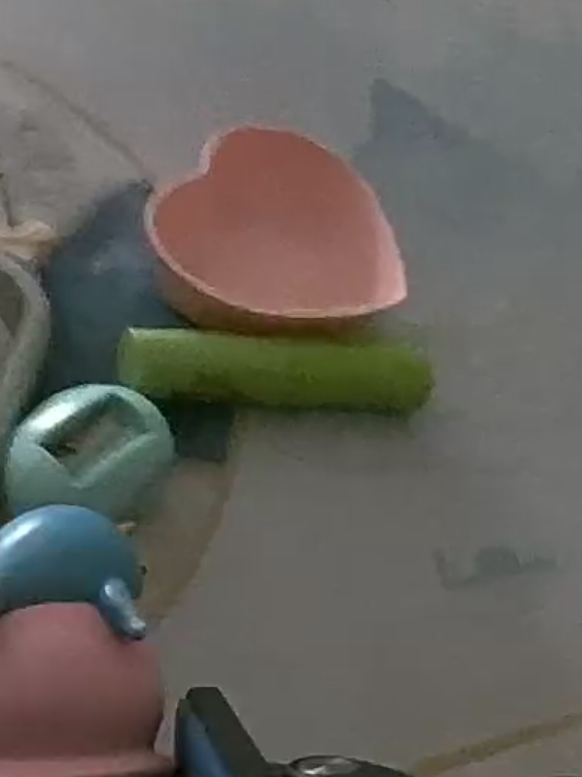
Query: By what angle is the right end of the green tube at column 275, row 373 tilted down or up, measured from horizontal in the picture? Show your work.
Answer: Ends: right column 434, row 384; left column 116, row 363
Result: 4° down
